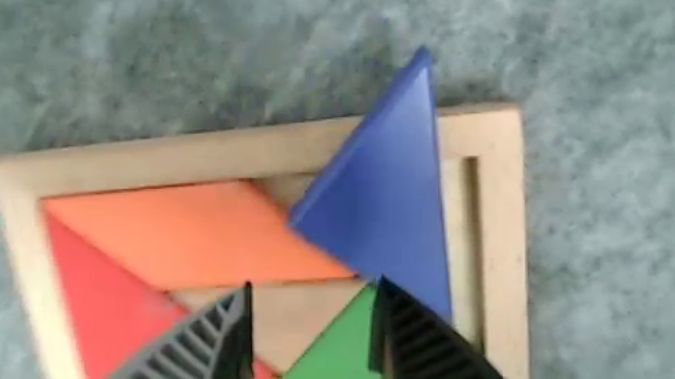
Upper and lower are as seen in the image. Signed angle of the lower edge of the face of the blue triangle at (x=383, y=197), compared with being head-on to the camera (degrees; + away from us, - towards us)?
23
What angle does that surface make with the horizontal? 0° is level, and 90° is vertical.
3 degrees
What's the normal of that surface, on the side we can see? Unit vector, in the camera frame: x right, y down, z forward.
(-0.01, 0.37, -0.93)
